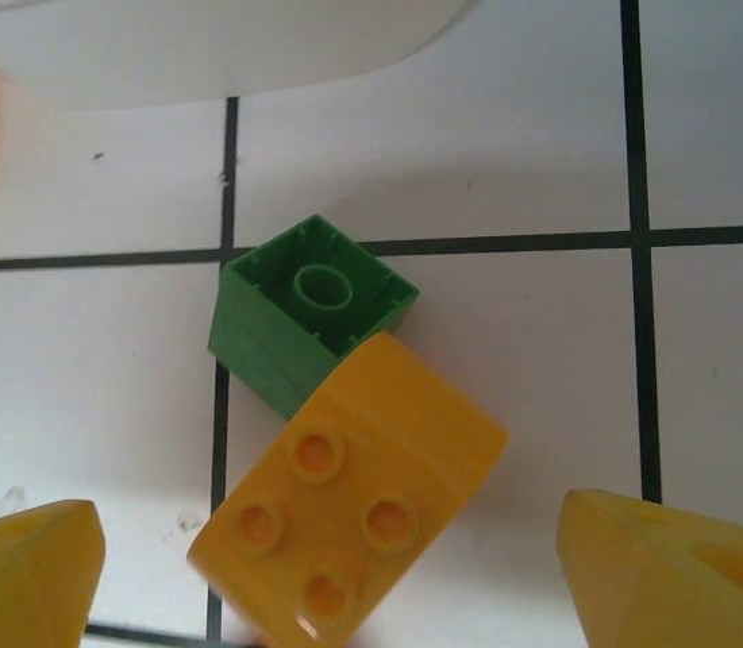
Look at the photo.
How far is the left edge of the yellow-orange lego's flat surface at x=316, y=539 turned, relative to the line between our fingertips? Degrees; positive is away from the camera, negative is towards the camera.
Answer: 10
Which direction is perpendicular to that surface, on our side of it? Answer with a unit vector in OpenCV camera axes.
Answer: x=-0.09, y=-0.16, z=-0.98
